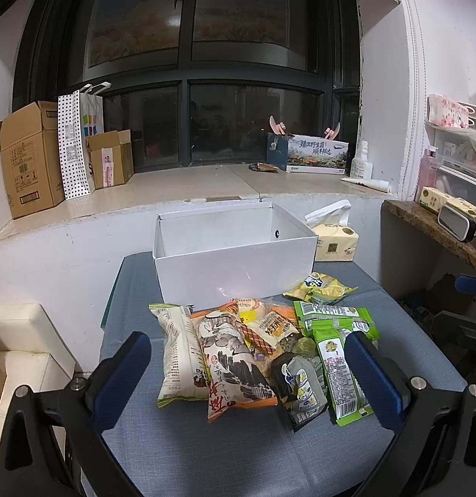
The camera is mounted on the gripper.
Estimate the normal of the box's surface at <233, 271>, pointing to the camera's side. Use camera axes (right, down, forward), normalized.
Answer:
[0.29, 0.47, -0.83]
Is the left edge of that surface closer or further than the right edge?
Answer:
Closer.
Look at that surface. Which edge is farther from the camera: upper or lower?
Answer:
The lower edge.
